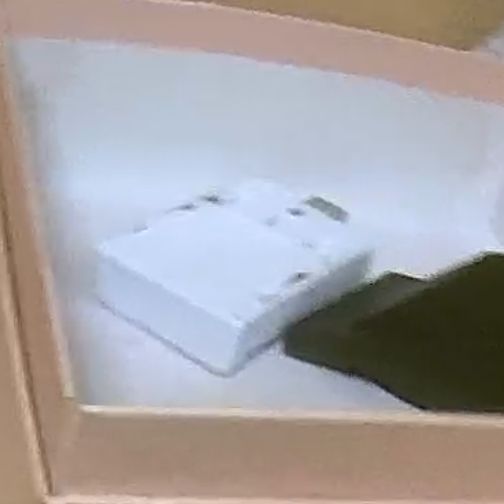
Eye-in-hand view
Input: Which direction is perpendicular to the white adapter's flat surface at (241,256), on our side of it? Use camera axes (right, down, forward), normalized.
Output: (0.25, -0.83, -0.50)
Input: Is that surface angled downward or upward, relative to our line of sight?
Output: Up
